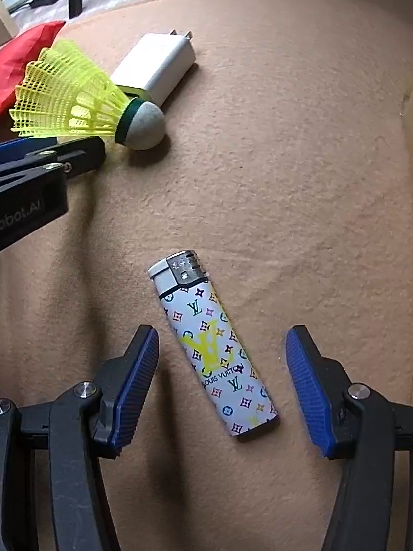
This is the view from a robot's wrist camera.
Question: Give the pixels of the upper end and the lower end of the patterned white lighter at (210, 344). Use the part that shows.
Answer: (169, 256) and (254, 429)

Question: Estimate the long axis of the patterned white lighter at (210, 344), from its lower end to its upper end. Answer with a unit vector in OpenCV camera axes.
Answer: [-0.42, -0.88, 0.22]

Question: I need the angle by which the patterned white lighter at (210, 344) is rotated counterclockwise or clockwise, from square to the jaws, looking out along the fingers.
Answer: 30 degrees counterclockwise

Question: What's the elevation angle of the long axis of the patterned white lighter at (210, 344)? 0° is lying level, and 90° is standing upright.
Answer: 0 degrees

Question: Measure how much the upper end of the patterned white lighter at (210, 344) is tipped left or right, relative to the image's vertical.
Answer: 26 degrees left

